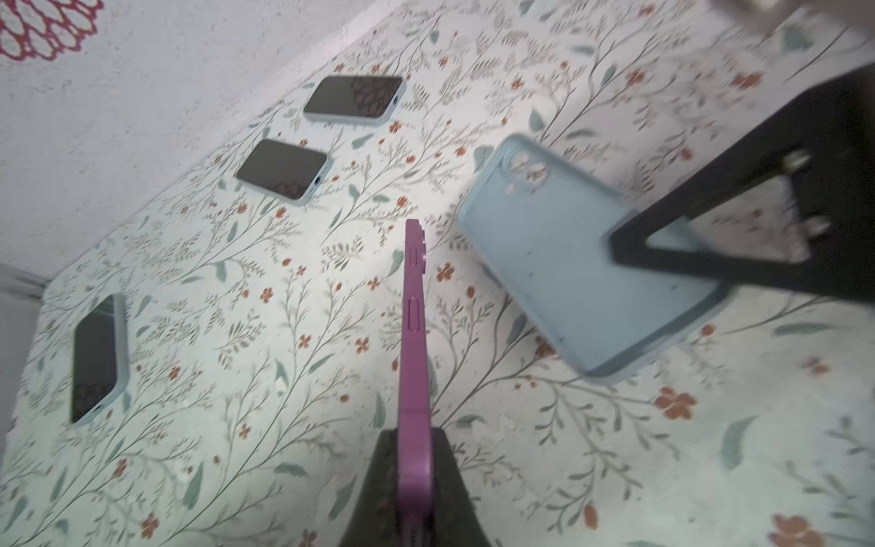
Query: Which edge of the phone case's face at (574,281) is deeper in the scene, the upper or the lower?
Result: The upper edge
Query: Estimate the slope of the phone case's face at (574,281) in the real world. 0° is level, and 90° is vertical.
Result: 8 degrees
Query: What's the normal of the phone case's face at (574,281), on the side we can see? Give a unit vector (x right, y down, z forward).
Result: x=-0.34, y=-0.31, z=-0.89
